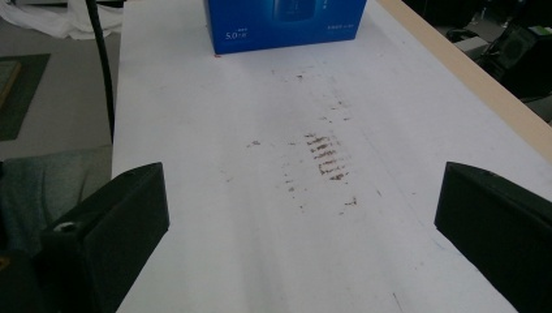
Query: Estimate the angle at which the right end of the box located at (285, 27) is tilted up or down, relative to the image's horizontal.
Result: 3° up
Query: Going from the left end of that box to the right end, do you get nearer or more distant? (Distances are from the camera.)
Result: more distant
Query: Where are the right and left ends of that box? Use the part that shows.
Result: (365, 23) and (208, 32)
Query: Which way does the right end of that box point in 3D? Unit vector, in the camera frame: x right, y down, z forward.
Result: (0.96, -0.16, 0.23)
